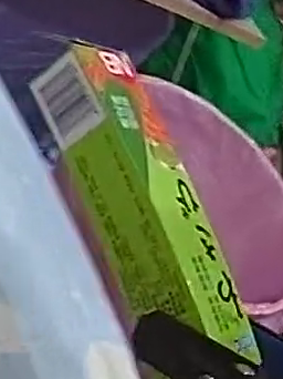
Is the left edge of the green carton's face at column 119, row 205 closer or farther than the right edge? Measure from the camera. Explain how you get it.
Normal (right, down, forward): (-0.46, -0.04, -0.89)
Result: Farther.
